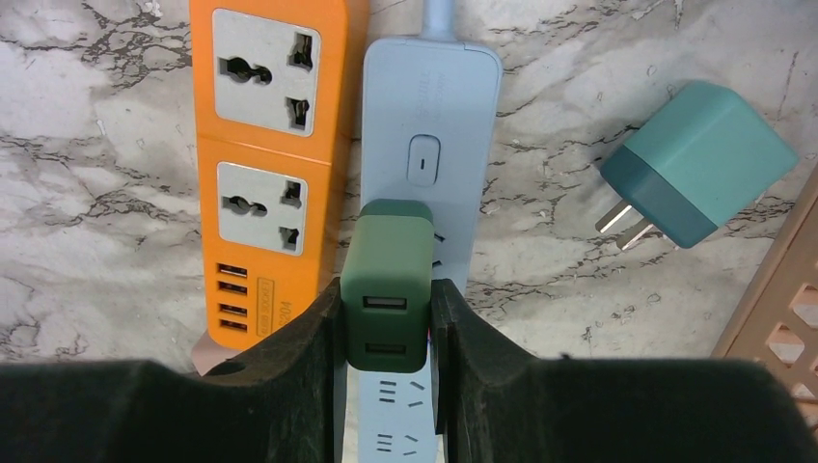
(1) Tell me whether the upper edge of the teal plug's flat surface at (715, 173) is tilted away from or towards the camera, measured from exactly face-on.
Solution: towards the camera
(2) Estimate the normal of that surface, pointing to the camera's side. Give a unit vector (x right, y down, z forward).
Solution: [-0.07, 0.44, -0.89]
